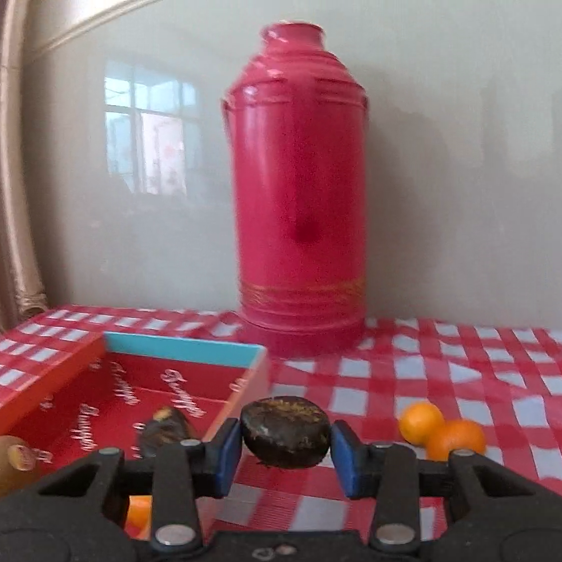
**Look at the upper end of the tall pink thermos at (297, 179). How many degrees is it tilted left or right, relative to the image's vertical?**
5 deg left.

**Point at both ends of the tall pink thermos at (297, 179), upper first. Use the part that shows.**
(283, 22) and (308, 340)

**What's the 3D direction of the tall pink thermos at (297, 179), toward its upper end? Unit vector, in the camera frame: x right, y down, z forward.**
[-0.09, -0.95, -0.29]

